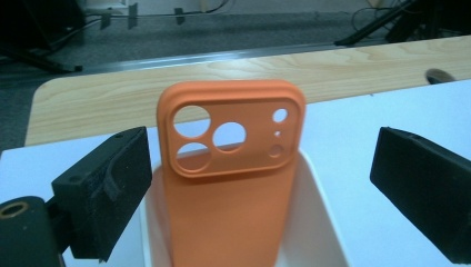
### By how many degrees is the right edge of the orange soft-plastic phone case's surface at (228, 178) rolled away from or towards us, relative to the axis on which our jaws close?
9° away from us.

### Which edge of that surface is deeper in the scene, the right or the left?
The right edge.

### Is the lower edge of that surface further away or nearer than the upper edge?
Further away.

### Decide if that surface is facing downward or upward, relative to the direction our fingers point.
Downward.

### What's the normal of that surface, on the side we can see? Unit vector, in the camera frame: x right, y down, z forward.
(0.15, 0.50, -0.85)

